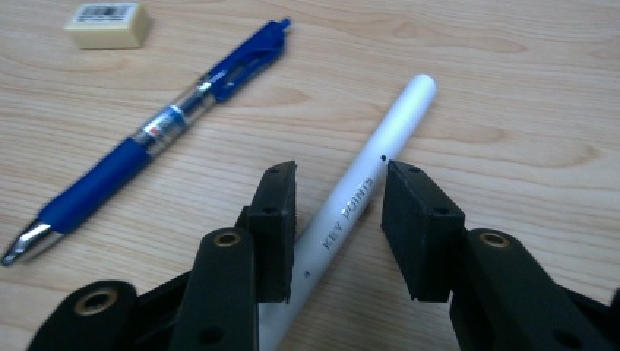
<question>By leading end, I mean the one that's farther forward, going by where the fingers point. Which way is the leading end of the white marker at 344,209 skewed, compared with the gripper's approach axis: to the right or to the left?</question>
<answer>Right</answer>
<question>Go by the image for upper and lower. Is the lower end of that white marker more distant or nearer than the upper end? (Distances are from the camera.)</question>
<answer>Nearer</answer>
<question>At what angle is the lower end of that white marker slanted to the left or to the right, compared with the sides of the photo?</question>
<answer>Left by 31 deg</answer>
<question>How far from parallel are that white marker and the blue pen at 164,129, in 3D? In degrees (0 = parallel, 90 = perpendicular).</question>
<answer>5 deg</answer>
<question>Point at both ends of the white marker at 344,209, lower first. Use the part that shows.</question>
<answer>259,348 and 426,75</answer>
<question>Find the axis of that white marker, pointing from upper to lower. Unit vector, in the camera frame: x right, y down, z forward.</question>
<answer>(-0.53, 0.75, -0.40)</answer>
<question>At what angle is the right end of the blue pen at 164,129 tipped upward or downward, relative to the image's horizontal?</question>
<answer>Up by 40 deg</answer>
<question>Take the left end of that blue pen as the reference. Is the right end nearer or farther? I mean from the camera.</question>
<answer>Farther</answer>
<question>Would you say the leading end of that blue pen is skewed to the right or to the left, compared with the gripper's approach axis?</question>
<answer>Right</answer>
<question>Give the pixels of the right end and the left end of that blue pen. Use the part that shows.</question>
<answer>291,24 and 2,263</answer>
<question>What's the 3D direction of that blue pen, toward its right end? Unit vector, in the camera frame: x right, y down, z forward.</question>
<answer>(0.59, -0.70, 0.40)</answer>
